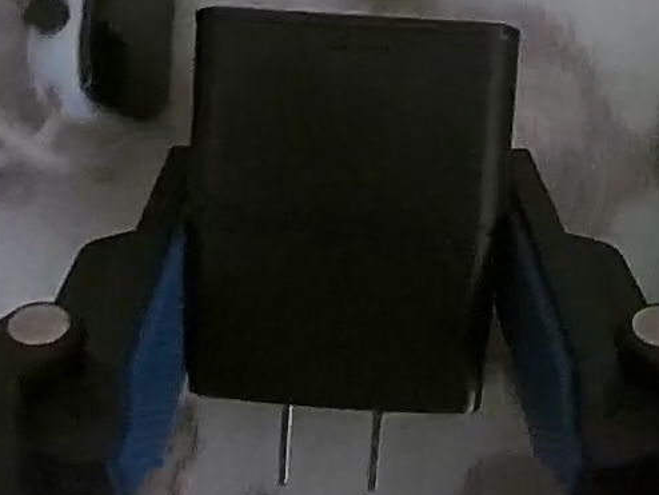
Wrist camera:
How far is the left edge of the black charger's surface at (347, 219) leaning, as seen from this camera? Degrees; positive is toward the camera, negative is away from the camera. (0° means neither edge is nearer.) -2
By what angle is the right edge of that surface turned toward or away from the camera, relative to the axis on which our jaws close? toward the camera by 3 degrees
